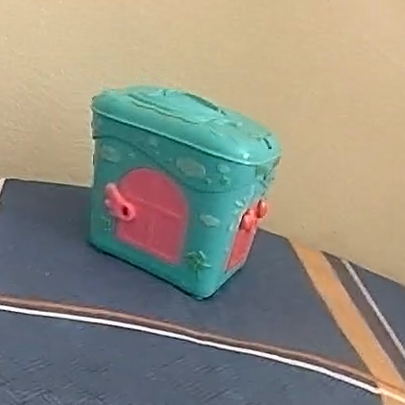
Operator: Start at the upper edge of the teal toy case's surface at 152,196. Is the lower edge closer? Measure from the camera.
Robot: Nope.
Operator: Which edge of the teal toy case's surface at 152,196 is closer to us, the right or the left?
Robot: Right.
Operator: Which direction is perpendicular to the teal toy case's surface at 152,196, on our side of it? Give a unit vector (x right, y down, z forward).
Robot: x=-0.35, y=0.28, z=-0.89
